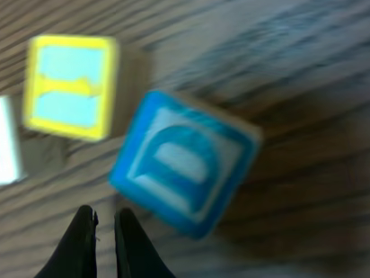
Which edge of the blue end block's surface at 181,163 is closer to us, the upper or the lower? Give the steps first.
Normal (right, down, forward): (-0.20, 0.10, -0.97)
Result: the upper edge
